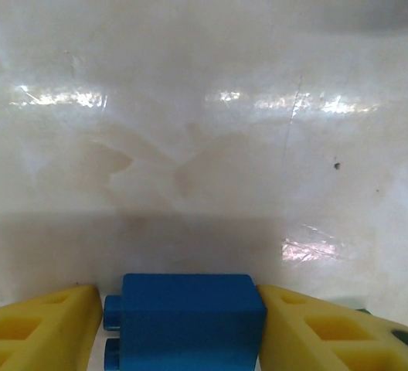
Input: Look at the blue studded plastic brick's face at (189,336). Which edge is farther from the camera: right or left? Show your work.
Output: Normal (right, down, forward): [0.18, 0.25, -0.95]
Result: right
